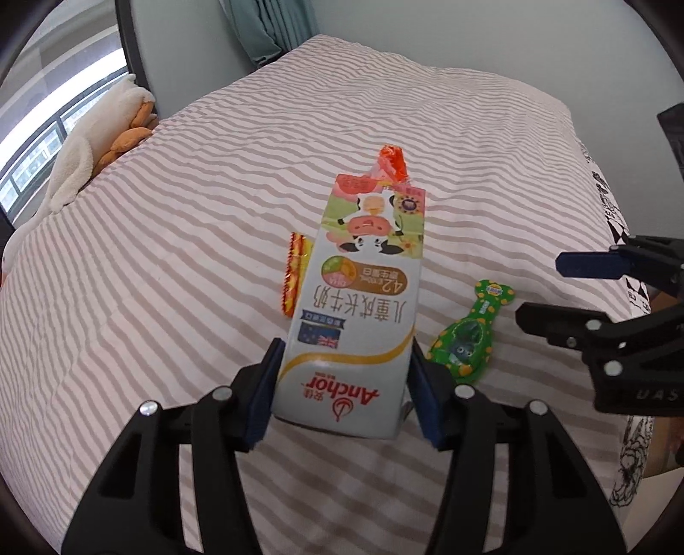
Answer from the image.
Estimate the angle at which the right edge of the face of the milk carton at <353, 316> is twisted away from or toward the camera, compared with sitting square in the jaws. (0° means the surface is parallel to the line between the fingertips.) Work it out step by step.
Normal (right, down, forward): x=0.00, y=-0.42, z=-0.91
Line between the fingertips: x=1.00, y=0.01, z=0.01
Result: 0 degrees
